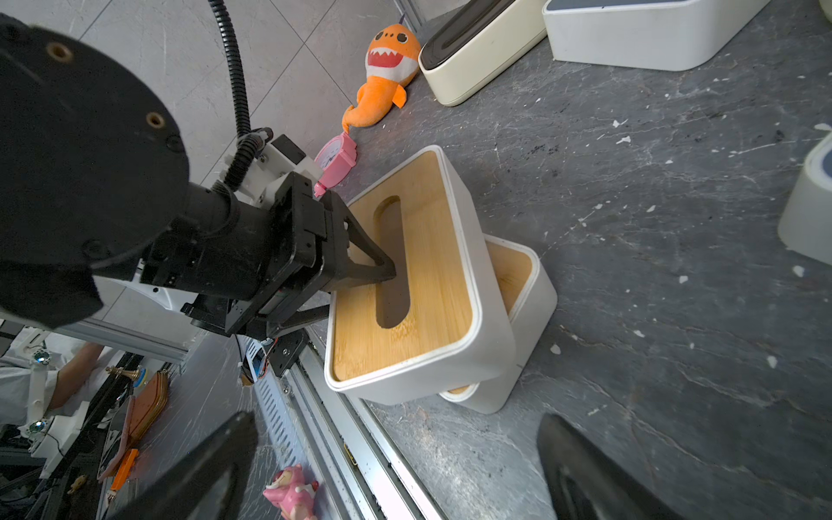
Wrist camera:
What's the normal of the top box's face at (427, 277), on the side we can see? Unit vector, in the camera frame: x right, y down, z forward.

x=-0.57, y=-0.42, z=-0.71

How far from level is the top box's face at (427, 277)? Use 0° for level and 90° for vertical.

4°

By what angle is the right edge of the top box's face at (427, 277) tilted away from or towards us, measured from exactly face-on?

36° towards

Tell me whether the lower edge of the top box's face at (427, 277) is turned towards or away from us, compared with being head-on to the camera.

towards

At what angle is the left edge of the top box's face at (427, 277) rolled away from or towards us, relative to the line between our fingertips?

37° away

